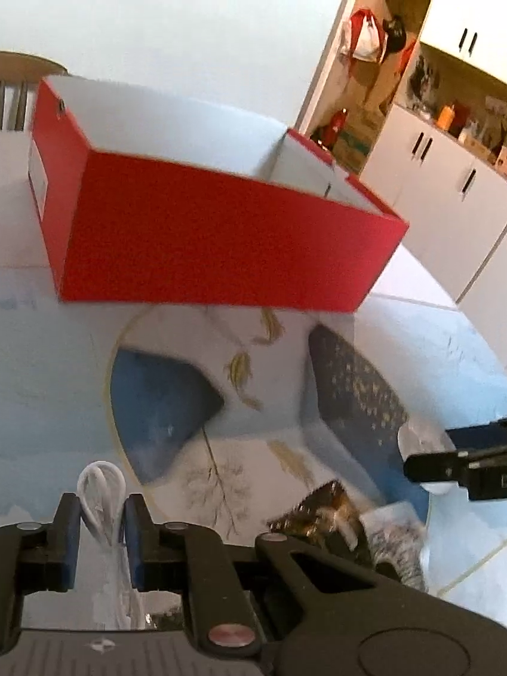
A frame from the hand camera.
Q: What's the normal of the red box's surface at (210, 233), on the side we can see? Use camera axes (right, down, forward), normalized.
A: [0.39, 0.75, -0.54]
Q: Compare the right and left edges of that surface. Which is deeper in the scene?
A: right
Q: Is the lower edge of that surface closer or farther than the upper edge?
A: farther
